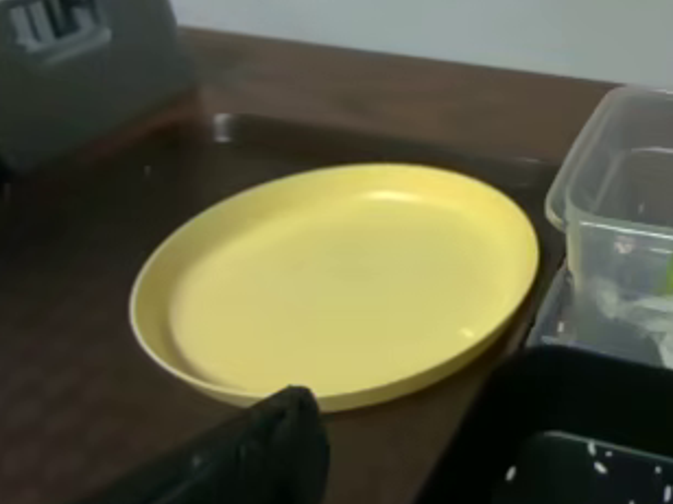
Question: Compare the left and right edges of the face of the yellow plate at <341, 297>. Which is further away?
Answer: the left edge

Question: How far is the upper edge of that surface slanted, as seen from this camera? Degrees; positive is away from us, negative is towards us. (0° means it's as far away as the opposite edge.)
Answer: 51

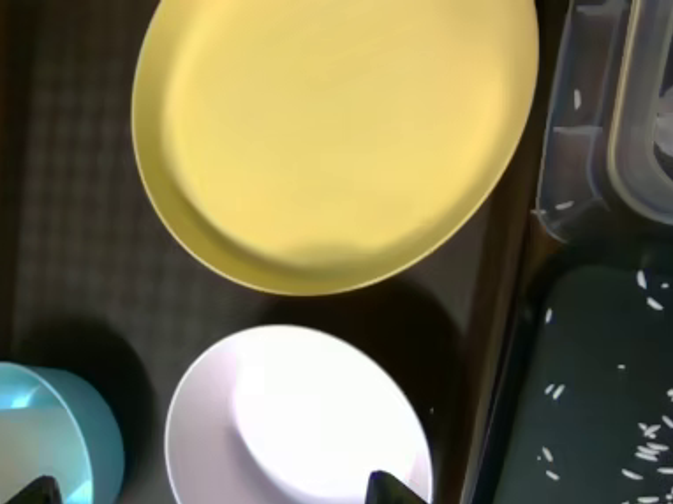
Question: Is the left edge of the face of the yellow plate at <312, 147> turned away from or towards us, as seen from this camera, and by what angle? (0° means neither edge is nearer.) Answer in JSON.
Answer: {"direction": "away", "degrees": 19}

